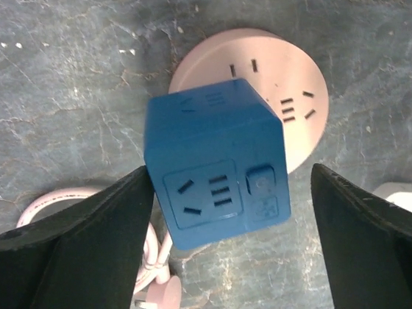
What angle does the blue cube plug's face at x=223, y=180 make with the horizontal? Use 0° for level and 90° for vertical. 1°
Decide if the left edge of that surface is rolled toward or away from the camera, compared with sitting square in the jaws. Toward
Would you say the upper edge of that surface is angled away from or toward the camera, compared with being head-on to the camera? Toward
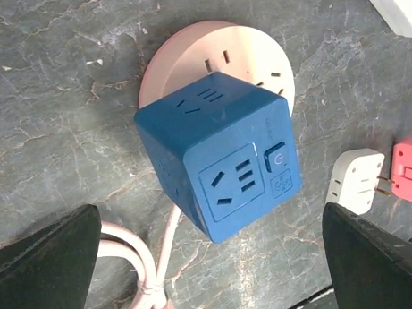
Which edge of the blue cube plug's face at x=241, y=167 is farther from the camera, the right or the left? Right
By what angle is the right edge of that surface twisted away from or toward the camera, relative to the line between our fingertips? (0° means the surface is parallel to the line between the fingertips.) 30° away
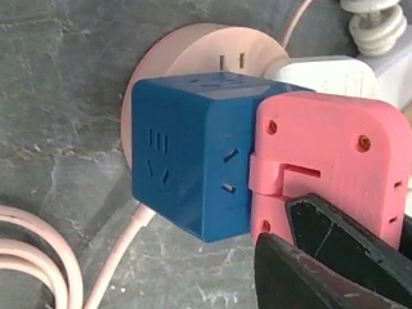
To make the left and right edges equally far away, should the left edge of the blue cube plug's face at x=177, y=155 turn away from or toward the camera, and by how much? Turn it 54° toward the camera
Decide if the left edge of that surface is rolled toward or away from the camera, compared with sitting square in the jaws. Away
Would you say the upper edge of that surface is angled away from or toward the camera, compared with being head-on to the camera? Toward
